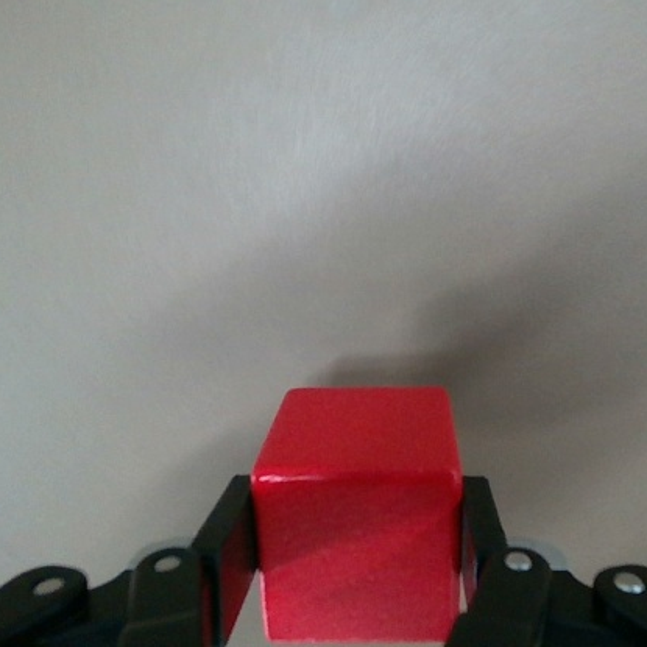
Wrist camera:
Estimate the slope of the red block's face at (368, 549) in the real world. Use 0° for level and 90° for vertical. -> 4°
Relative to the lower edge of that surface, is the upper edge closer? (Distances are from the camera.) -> yes
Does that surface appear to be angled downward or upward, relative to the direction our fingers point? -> down
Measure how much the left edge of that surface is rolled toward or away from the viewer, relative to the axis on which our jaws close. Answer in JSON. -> {"direction": "away", "degrees": 1}
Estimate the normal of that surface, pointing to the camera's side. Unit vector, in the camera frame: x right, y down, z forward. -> [-0.12, 0.30, -0.95]
